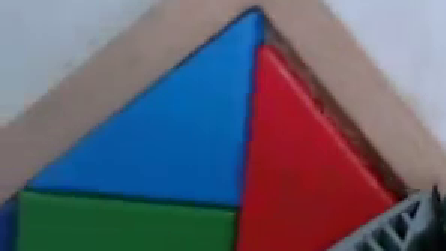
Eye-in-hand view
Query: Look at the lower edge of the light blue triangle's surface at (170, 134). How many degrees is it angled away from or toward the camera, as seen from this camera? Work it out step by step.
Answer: Normal (right, down, forward): x=-0.23, y=0.09, z=-0.97
Result: Away by 6°.
